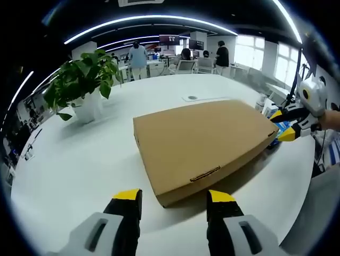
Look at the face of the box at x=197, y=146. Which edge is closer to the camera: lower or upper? the lower edge
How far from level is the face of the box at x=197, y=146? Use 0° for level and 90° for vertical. 1 degree
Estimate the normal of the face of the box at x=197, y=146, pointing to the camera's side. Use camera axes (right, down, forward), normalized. [-0.02, -0.79, -0.62]
